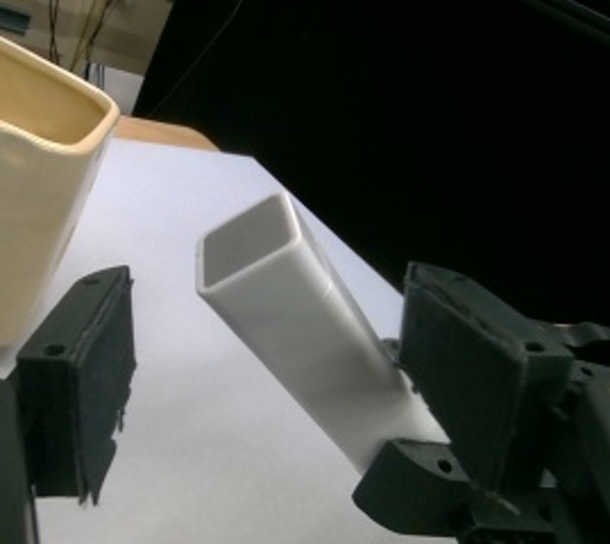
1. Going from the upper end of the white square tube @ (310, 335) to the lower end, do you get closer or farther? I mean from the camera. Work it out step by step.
Ends: lower (407, 464); upper (223, 221)
Axis, upper to lower (right, down, forward): (0.48, 0.69, 0.54)
Result: Farther.
